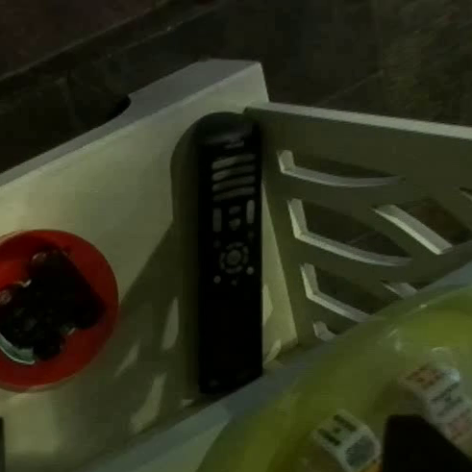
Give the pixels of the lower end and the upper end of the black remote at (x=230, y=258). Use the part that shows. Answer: (x=231, y=398) and (x=228, y=112)
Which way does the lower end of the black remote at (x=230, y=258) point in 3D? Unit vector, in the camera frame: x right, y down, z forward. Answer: x=0.02, y=0.92, z=0.38
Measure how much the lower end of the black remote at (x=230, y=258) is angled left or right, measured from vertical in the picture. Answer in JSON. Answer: {"direction": "right", "degrees": 1}
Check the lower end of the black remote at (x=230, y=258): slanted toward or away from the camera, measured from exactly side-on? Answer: Away.
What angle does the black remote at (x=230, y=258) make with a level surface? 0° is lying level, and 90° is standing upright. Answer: 2°.
